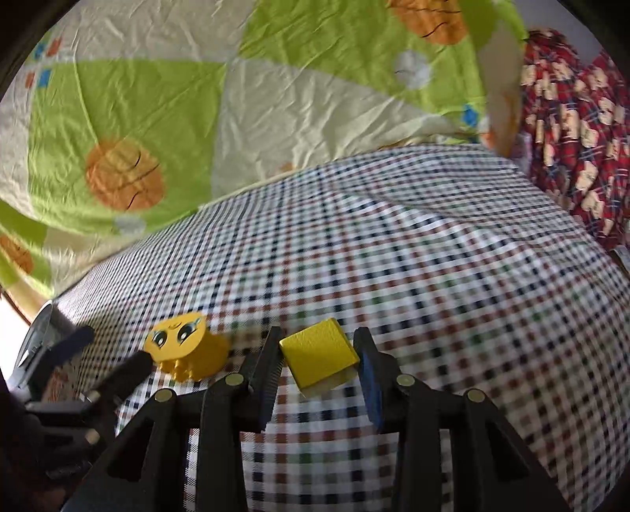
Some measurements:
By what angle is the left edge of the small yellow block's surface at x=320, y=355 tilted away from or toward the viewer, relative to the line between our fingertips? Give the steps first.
Normal (right, down, forward): x=-0.12, y=-0.65, z=-0.75
Line between the fingertips: x=1.00, y=0.00, z=-0.01
Result: 7° away from the viewer
